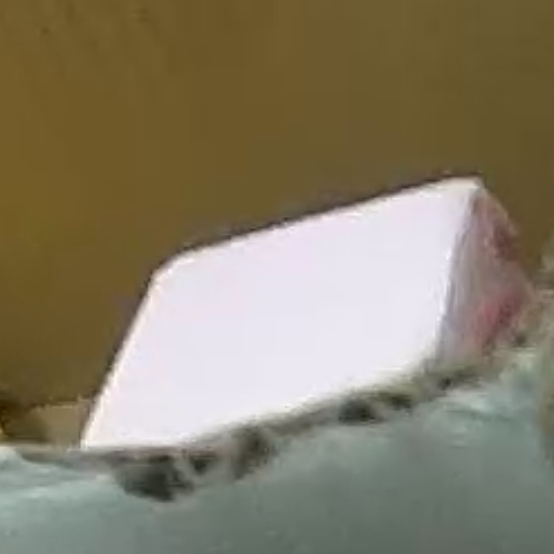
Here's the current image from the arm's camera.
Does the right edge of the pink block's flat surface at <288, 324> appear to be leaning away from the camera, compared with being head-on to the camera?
no
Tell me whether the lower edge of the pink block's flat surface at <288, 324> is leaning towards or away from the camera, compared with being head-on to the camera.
towards
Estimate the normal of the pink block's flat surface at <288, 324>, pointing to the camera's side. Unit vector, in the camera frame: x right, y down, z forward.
x=-0.43, y=-0.77, z=-0.48
